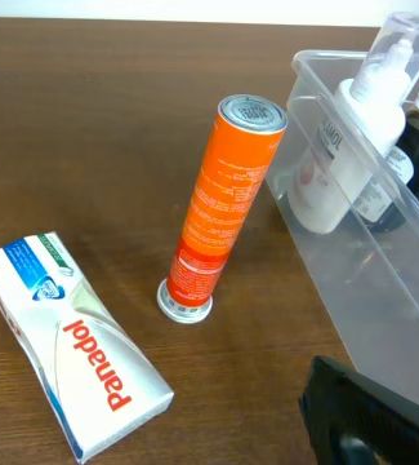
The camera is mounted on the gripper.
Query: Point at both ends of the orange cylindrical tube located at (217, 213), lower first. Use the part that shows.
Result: (177, 321) and (259, 97)
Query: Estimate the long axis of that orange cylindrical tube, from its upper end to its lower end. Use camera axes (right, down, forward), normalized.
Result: (-0.23, 0.66, 0.71)
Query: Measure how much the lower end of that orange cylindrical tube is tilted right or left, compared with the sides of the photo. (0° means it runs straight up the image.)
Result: left by 20°
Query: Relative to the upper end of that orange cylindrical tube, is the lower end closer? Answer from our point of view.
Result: no
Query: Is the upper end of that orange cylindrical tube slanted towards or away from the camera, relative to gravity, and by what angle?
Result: towards by 1°
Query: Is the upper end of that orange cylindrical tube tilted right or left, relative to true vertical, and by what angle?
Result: 0°
